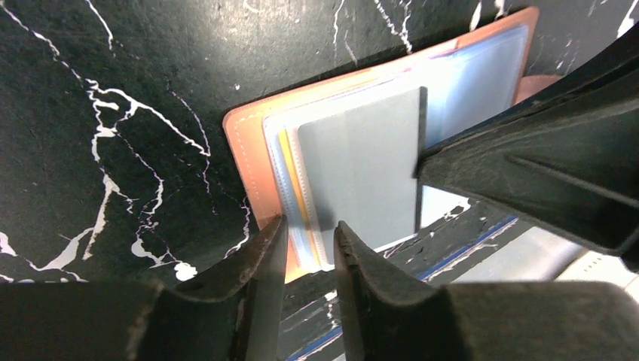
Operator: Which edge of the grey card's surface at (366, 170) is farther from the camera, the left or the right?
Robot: right
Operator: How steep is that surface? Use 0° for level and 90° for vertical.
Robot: 7°
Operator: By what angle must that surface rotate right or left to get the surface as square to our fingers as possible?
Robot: turn it left by 25°
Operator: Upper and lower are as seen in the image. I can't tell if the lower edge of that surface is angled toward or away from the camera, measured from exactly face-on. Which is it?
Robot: away
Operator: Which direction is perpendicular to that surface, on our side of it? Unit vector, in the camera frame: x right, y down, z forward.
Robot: (0.42, 0.52, -0.74)
